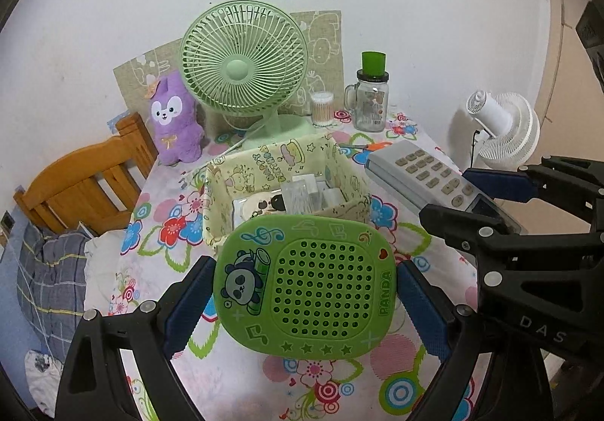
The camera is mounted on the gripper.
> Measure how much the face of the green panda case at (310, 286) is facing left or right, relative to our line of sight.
3° right
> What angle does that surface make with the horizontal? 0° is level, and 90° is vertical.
25°
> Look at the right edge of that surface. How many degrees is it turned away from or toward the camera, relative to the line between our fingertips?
1° away
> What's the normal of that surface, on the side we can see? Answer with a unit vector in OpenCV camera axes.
x=0.02, y=-0.28, z=-0.96
